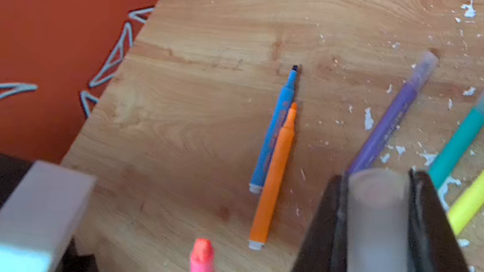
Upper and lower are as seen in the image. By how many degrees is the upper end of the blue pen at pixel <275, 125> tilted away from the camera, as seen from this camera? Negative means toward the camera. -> 10
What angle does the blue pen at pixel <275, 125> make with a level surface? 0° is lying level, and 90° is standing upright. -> 2°
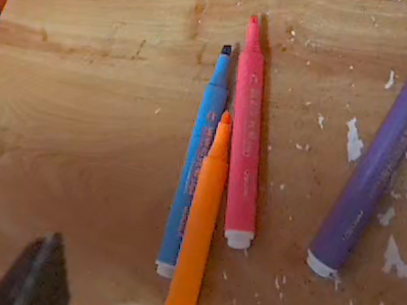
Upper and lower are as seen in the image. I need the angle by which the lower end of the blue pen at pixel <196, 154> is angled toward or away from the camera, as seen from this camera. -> 7° toward the camera
